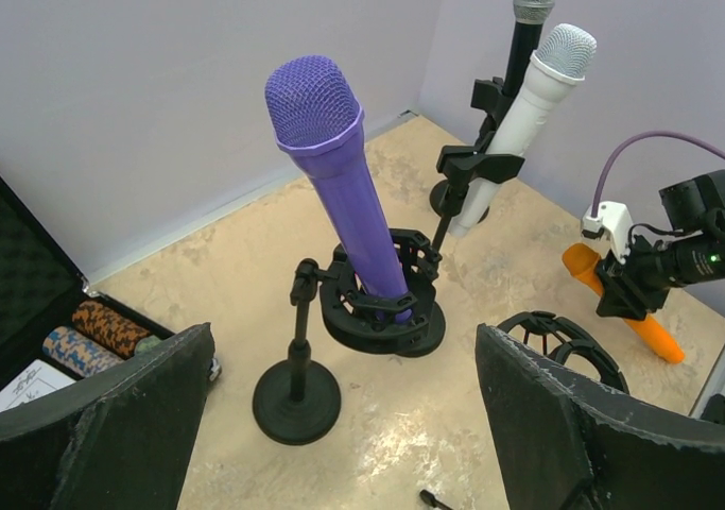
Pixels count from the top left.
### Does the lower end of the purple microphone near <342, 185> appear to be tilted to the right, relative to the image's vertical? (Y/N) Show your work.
Ends: lower <391, 299>; upper <288, 62>
Result: Y

